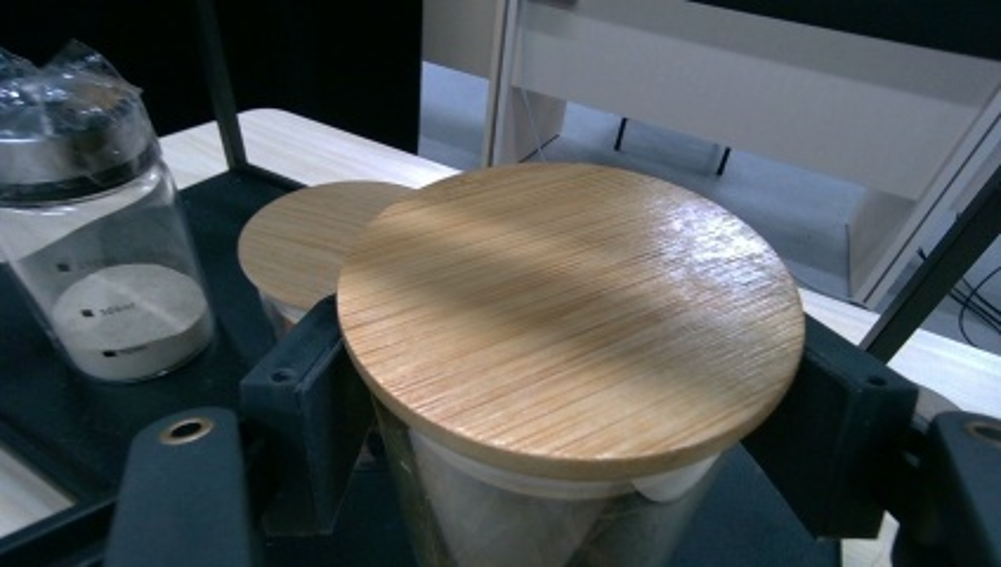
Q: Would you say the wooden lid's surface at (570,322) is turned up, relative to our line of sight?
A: Yep
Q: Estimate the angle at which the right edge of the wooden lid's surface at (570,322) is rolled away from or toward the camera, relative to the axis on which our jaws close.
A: Away from the camera by 1 degree
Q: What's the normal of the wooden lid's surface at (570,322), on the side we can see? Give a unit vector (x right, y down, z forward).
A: x=0.02, y=-0.75, z=-0.66
